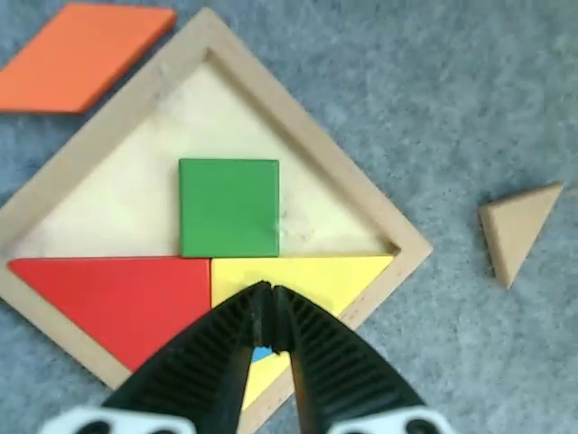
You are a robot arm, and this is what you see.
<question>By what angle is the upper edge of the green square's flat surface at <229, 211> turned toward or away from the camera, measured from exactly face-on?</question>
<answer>4 degrees toward</answer>
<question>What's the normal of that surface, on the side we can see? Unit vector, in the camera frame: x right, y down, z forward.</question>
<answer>(0.07, 0.08, -0.99)</answer>
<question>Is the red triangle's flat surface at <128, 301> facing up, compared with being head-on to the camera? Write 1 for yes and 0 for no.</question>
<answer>0</answer>
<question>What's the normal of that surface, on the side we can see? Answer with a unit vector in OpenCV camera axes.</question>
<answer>(0.09, 0.08, -0.99)</answer>
